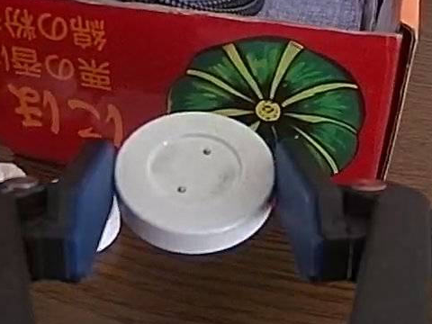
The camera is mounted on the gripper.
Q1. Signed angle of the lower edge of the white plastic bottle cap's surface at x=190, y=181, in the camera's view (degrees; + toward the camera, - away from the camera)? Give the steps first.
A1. Normal (right, down, forward): [0.02, -0.65, -0.76]
Result: 39

